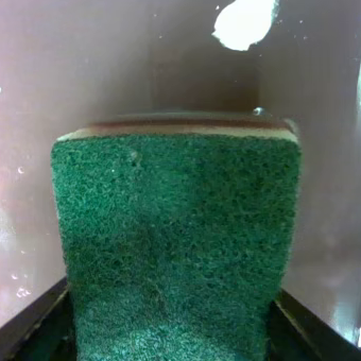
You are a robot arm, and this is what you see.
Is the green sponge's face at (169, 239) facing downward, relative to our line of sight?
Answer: Yes.
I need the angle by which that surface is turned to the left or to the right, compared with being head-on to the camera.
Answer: 6° left.
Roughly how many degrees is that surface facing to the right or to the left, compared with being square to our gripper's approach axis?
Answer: 6° left.
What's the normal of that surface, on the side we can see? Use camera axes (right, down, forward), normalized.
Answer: (-0.07, 0.27, -0.96)
